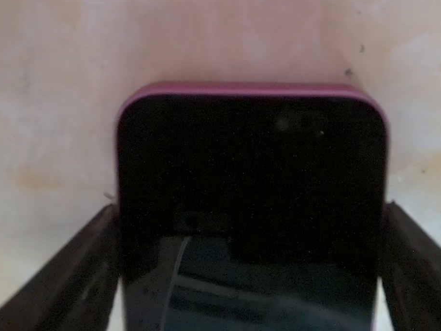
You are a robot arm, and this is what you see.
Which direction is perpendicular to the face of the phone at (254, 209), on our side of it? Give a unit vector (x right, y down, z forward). [-0.07, 0.44, -0.90]
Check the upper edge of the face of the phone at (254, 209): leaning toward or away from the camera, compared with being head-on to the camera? toward
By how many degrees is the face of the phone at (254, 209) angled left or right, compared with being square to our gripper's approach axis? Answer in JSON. {"direction": "none", "degrees": 0}
